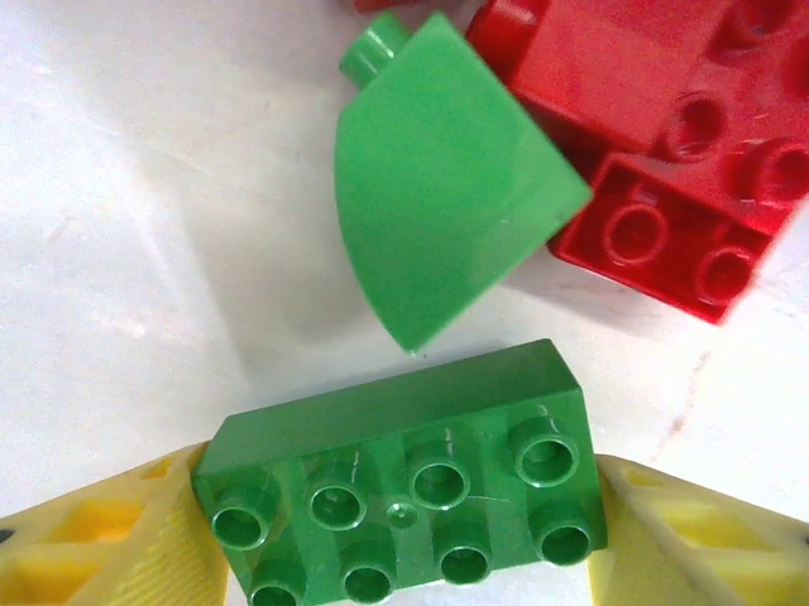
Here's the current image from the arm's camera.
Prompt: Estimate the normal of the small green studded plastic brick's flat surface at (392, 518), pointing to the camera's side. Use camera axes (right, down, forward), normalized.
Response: x=0.01, y=0.23, z=-0.97

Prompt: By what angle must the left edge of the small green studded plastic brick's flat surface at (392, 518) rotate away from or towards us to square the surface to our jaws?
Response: Turn it 1° away from us

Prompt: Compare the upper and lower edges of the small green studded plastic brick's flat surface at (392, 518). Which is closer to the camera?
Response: The upper edge

